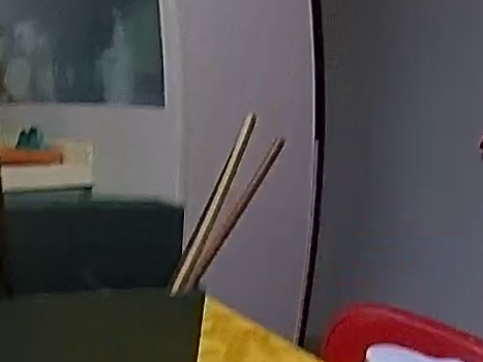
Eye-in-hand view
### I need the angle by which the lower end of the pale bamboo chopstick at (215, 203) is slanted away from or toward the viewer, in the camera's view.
toward by 23 deg

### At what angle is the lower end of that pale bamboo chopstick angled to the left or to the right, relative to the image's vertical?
left by 24 deg

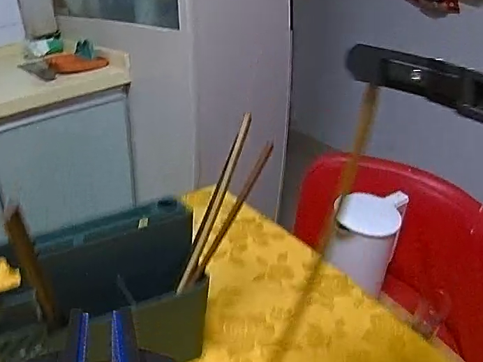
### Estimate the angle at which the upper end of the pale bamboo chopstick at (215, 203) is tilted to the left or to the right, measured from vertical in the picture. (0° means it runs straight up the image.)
right by 21 deg

